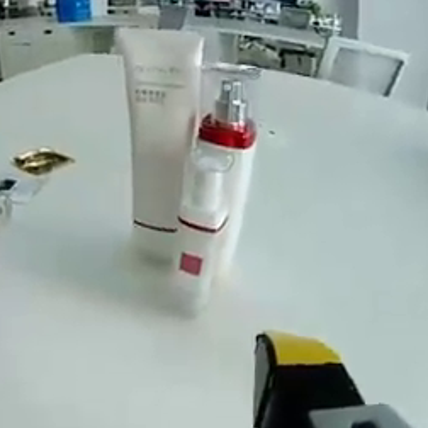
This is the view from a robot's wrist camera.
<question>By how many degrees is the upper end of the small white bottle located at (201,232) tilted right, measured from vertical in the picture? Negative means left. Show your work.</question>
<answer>Ends: upper (208,151); lower (188,313)
Result: 7</answer>
